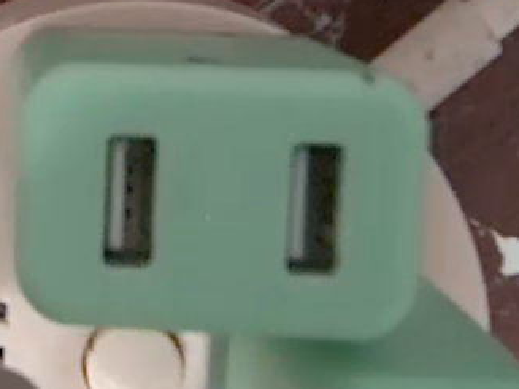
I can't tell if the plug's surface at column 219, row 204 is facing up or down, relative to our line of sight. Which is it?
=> Down
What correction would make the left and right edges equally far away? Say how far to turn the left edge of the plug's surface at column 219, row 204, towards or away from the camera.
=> Turn it 12° away from the camera
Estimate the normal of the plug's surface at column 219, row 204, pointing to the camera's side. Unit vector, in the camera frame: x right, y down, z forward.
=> x=0.23, y=0.23, z=-0.94
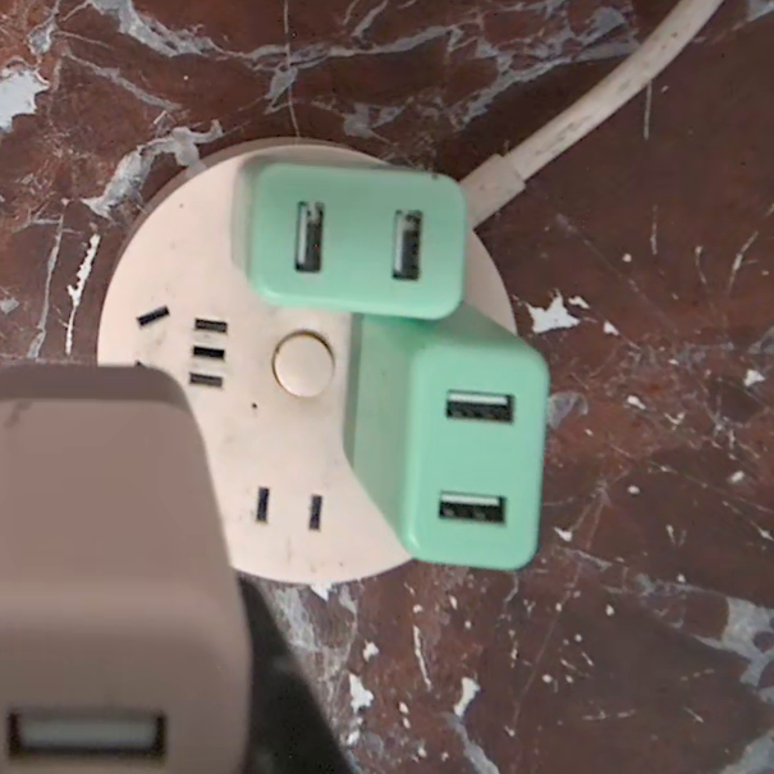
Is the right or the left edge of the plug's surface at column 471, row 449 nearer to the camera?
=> The left edge
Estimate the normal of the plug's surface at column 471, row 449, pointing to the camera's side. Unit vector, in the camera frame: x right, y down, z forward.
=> x=0.27, y=0.28, z=-0.92
